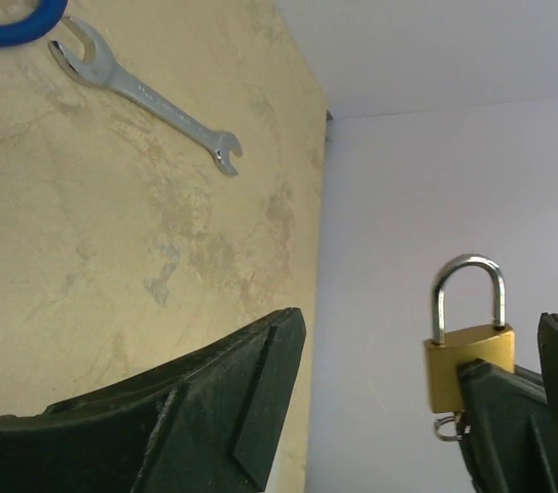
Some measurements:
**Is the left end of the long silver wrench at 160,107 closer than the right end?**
yep

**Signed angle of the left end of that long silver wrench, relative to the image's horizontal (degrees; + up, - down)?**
33

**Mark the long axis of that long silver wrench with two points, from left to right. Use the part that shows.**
48,35 and 246,161

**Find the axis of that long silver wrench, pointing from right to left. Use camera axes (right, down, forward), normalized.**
x=-0.42, y=-0.15, z=-0.89

